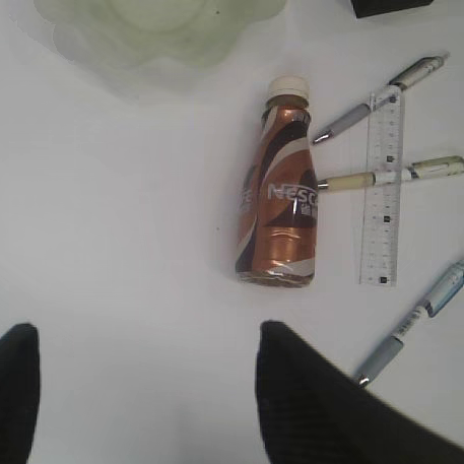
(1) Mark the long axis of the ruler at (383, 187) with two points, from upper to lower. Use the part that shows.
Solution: (391, 85) and (377, 285)
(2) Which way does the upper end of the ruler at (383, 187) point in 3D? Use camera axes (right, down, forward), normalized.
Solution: x=0.11, y=-0.98, z=0.19
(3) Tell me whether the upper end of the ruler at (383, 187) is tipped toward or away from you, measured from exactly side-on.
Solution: Away
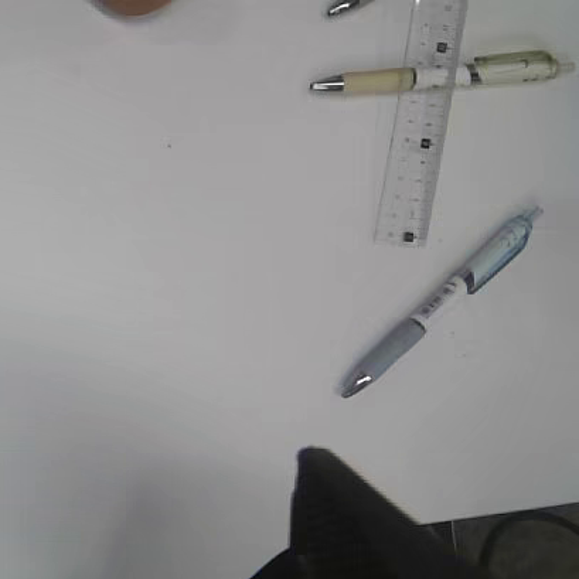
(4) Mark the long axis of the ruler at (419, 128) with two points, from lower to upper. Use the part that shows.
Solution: (396, 245) and (445, 0)
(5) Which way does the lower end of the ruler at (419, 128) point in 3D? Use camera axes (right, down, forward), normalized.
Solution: x=-0.18, y=0.98, z=-0.07
